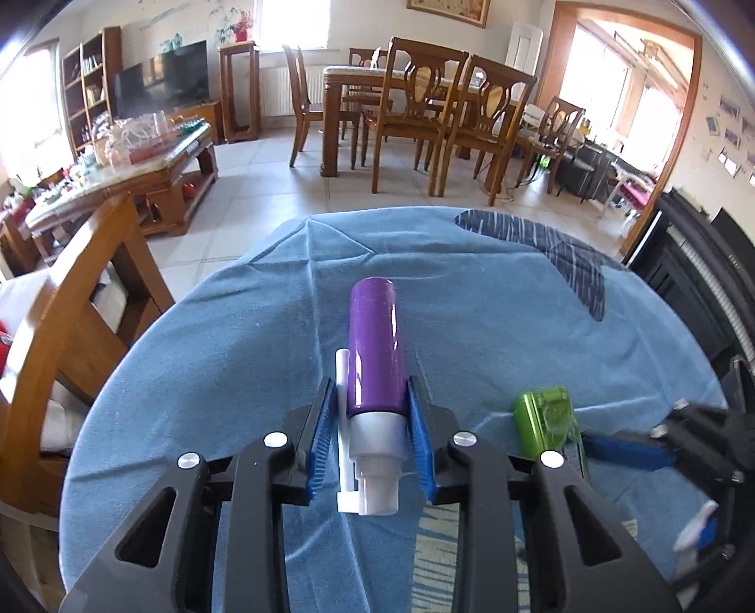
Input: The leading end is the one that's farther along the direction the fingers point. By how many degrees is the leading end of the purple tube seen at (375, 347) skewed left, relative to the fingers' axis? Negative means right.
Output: 2
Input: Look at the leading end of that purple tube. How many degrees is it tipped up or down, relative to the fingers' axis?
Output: 31 degrees up
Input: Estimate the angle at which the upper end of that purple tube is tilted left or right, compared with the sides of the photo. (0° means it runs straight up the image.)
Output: 3 degrees left
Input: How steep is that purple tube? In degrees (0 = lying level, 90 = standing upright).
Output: 4 degrees
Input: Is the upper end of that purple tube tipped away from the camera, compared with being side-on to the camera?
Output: Yep
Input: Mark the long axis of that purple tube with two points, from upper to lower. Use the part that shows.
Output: (372, 277) and (378, 417)
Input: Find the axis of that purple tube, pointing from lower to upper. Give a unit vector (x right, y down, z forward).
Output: x=-0.04, y=-0.71, z=0.70
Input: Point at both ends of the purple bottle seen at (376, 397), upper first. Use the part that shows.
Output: (373, 277) and (379, 514)
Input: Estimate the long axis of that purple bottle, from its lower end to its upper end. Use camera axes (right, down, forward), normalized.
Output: x=-0.03, y=-0.72, z=0.70
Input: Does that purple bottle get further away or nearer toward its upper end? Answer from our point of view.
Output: Further away
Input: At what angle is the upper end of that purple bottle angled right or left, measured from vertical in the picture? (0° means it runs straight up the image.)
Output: 1 degree left
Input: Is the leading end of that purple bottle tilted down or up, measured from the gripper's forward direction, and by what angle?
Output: 32 degrees up
